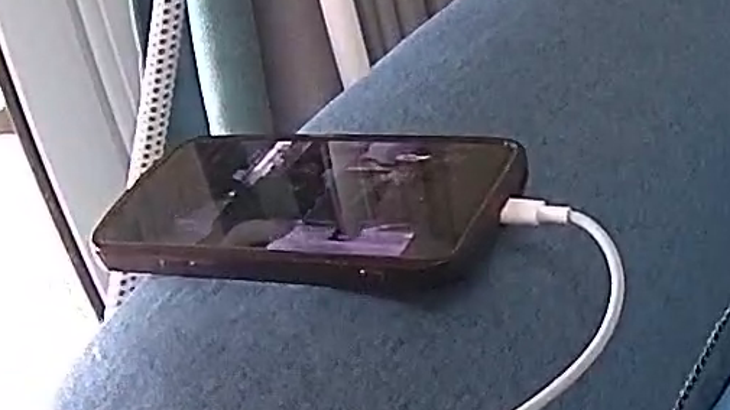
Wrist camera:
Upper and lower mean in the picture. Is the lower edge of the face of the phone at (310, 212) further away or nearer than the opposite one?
nearer

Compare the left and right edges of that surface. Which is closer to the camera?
the right edge

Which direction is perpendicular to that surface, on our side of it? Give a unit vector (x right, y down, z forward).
[-0.25, -0.81, -0.53]

